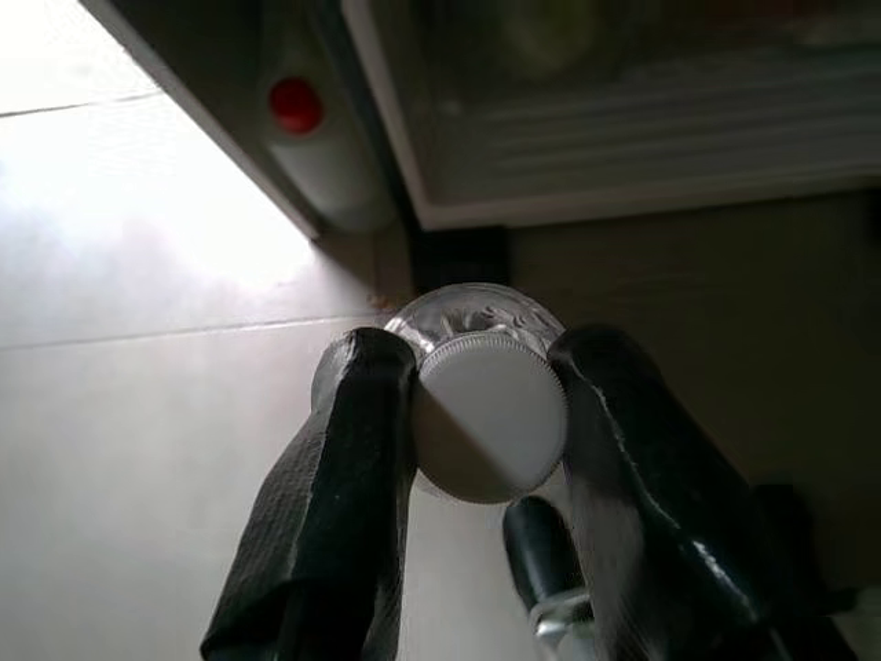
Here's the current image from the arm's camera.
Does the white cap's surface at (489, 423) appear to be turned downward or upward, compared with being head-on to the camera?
Down
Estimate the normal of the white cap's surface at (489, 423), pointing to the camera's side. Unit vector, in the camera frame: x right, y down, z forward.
(-0.10, 0.10, -0.99)
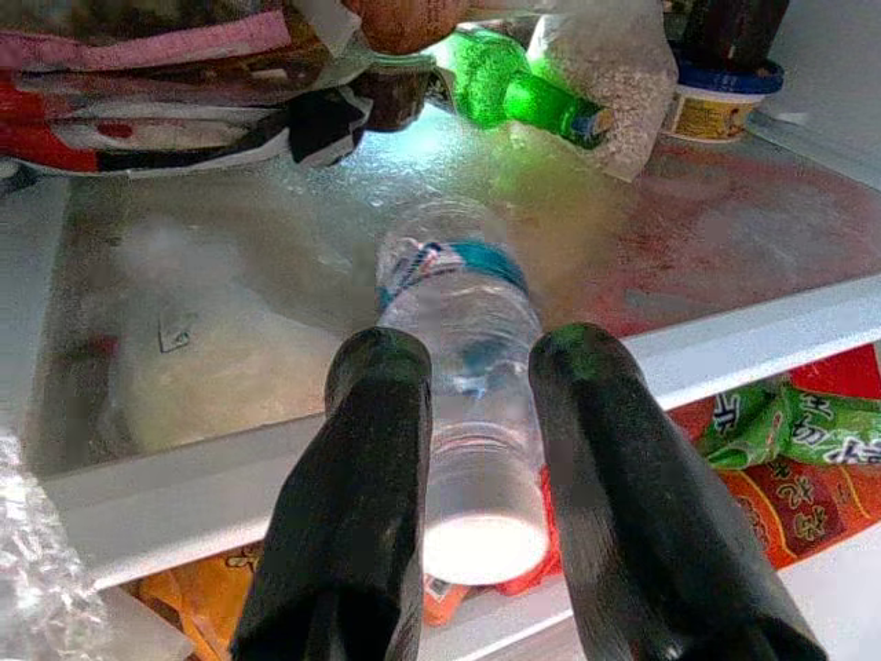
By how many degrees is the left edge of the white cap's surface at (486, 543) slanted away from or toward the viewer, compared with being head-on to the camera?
0°
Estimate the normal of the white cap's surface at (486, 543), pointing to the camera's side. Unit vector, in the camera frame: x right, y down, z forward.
(-0.07, 0.49, -0.87)
